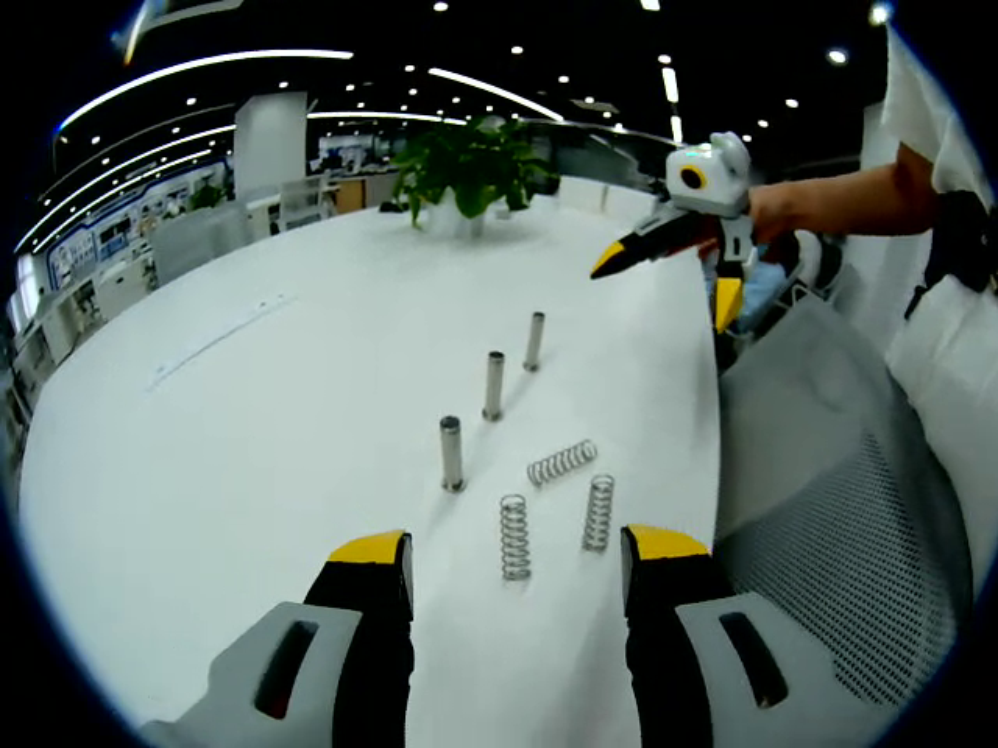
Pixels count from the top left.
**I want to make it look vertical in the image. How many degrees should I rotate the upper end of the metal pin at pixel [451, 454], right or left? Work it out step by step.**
Ends: upper [449, 416]; lower [454, 491]
Result: Turn it 4 degrees right.

